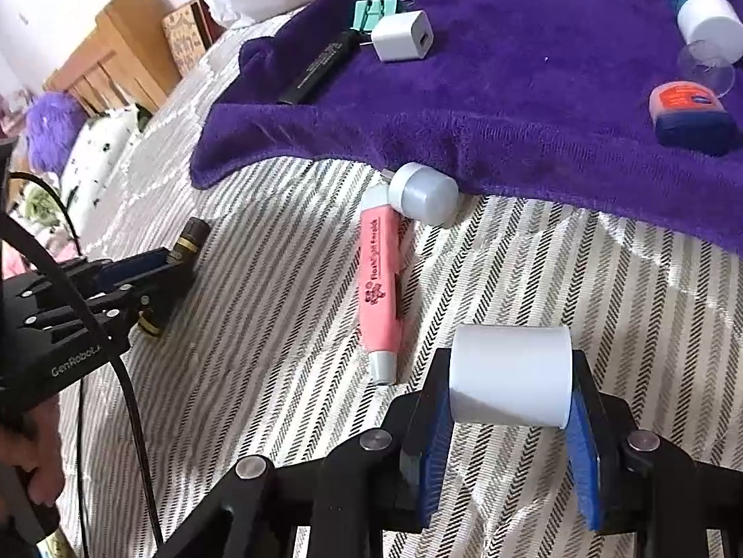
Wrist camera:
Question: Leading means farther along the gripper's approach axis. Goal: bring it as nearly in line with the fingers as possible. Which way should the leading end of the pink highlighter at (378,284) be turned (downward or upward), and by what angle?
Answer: Turn it 48° down.

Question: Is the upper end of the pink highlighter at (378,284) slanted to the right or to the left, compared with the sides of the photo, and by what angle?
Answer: 2° left.

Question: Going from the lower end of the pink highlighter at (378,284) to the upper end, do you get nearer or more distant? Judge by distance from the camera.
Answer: More distant.

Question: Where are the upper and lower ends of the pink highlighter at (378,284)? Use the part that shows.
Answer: (378,184) and (384,384)

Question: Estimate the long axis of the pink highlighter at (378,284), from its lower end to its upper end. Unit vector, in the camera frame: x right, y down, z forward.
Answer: (-0.01, -0.91, 0.42)

